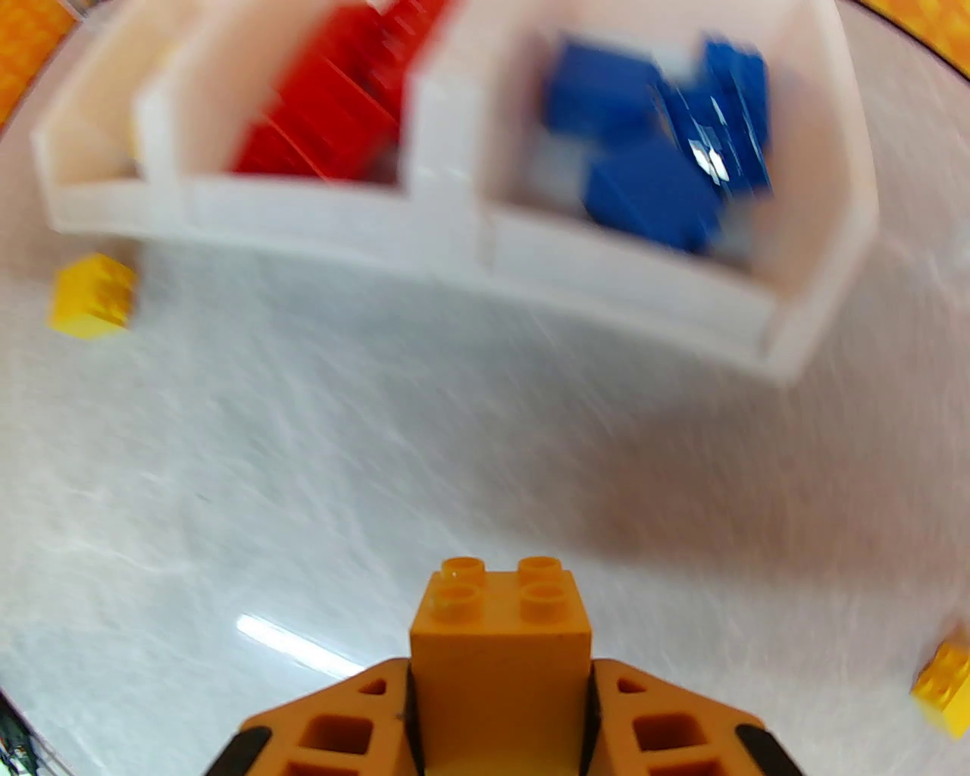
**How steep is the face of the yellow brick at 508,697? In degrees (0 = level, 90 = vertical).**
7 deg

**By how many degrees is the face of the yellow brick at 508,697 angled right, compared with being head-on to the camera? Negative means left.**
3

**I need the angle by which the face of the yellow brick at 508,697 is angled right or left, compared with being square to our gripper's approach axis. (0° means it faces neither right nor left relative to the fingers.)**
Right by 1 deg

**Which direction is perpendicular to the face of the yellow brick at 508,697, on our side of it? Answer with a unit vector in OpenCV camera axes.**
(0.00, -0.07, -1.00)

